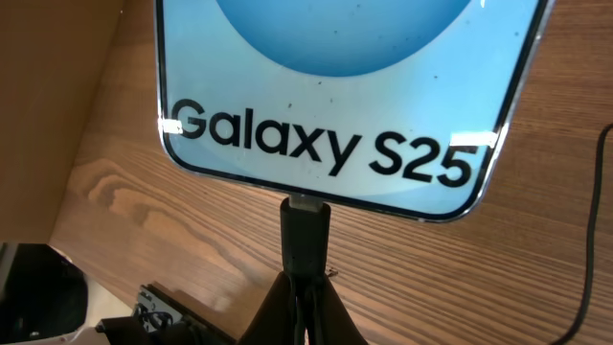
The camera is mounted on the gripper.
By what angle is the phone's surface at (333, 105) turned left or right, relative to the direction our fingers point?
Left by 11 degrees

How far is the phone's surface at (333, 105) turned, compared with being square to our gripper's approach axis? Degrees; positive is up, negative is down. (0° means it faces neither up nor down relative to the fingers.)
9

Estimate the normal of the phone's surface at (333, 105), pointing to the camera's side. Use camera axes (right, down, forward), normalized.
[-0.19, 0.26, -0.95]

